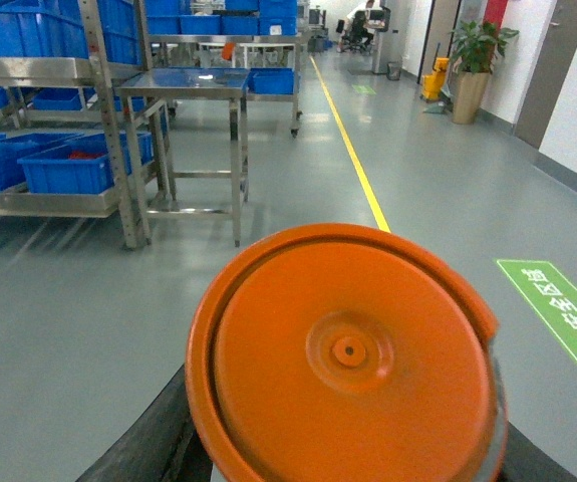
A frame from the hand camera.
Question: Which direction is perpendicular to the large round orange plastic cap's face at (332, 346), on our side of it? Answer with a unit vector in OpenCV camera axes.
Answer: x=0.05, y=-0.16, z=-0.99

